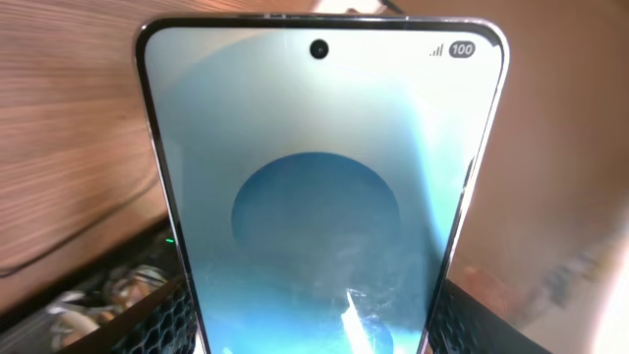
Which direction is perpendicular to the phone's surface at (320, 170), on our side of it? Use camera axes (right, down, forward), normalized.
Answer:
(-0.02, 0.44, -0.90)
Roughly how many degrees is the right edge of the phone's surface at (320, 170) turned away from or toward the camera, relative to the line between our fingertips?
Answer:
1 degree toward the camera
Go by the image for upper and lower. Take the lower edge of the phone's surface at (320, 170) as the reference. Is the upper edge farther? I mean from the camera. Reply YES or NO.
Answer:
NO
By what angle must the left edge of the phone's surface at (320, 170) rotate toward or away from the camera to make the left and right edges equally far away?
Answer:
0 degrees
